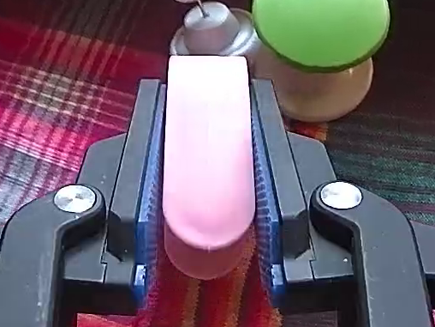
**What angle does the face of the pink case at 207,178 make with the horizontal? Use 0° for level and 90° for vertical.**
2 deg

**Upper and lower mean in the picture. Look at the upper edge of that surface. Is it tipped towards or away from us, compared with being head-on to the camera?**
Away

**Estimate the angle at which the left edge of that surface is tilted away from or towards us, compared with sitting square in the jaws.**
8 deg away

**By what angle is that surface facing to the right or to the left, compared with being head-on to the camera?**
7 deg left

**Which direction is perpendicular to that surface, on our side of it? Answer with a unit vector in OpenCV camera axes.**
x=-0.10, y=-0.29, z=-0.95

